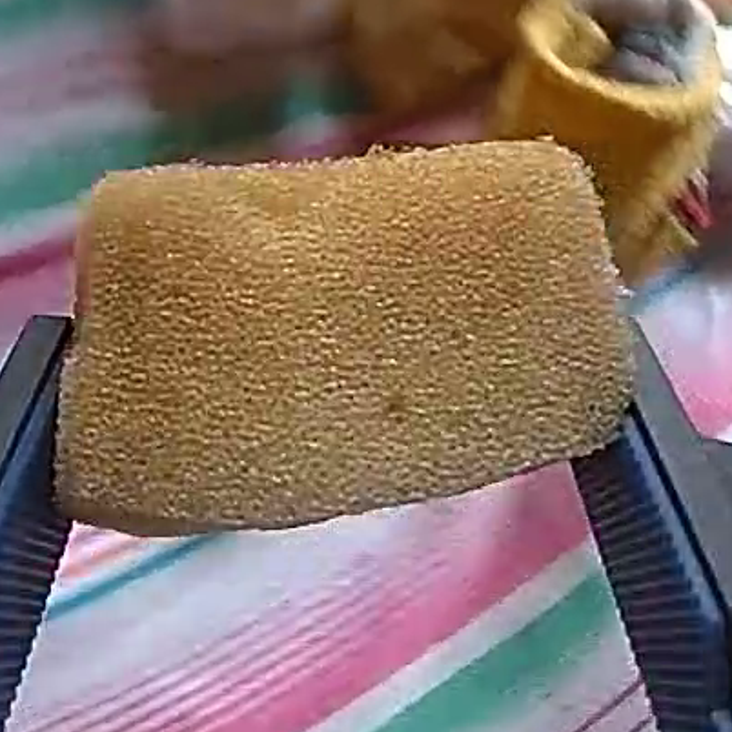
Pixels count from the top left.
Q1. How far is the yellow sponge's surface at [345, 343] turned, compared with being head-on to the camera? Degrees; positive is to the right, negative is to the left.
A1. 5

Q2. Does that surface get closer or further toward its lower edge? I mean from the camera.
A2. Closer.

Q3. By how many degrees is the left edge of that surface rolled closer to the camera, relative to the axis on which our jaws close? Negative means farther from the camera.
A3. 3

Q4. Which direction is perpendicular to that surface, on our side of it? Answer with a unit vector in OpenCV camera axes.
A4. (0.10, -0.14, -0.99)

